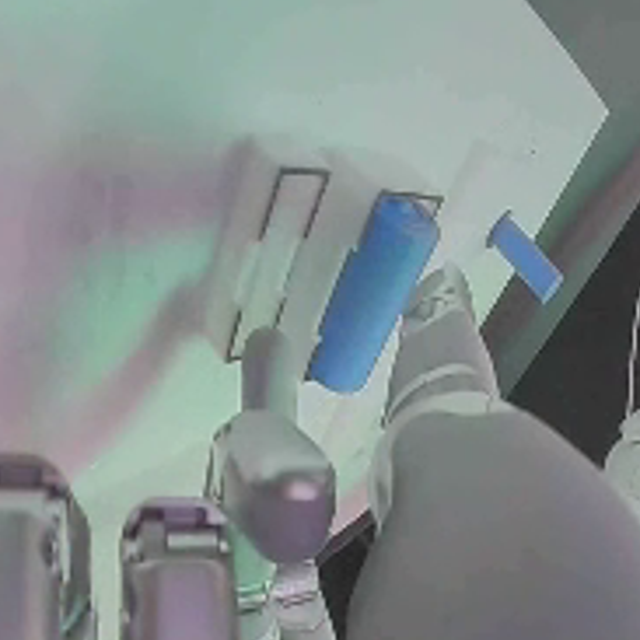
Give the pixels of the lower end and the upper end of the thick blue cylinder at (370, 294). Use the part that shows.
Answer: (328, 388) and (413, 198)
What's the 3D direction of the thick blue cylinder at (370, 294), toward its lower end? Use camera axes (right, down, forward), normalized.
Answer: [-0.39, 0.79, 0.47]
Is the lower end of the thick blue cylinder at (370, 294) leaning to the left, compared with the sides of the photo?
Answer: yes
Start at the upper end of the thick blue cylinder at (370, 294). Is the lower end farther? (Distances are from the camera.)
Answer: yes
